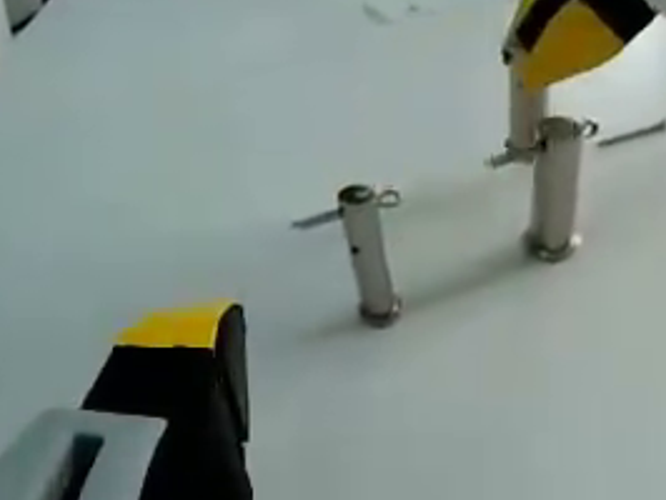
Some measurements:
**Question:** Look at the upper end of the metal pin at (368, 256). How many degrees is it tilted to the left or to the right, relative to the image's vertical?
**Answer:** 11° left.

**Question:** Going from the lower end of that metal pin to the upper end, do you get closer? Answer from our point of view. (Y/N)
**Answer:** Y

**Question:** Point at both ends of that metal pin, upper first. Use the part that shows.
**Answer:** (356, 185) and (383, 326)

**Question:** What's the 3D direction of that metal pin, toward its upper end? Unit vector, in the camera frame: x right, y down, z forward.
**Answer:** (-0.15, -0.70, -0.69)

